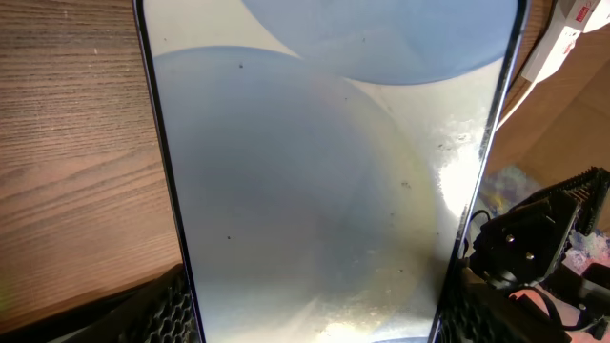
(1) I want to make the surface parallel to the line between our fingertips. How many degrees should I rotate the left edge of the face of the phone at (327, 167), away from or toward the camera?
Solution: turn it 1 degree toward the camera
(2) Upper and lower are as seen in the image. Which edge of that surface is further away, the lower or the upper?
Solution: lower
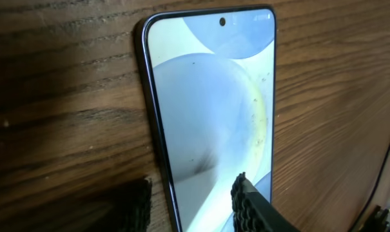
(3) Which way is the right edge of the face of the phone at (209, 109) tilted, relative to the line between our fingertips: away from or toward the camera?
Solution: away
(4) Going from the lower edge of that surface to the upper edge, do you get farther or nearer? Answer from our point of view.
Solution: nearer
